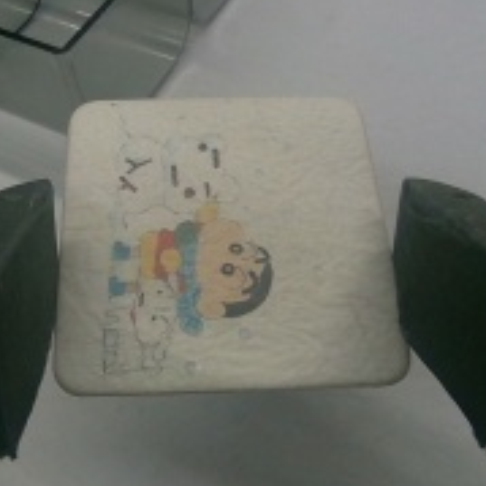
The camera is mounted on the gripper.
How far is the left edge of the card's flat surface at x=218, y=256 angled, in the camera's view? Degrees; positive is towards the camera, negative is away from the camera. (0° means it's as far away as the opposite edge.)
2
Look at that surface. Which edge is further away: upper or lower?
the upper edge
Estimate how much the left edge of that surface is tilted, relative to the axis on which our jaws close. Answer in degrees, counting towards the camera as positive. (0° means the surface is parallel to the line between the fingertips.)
-2
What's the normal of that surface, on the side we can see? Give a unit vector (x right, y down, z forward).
x=0.07, y=-0.38, z=-0.92
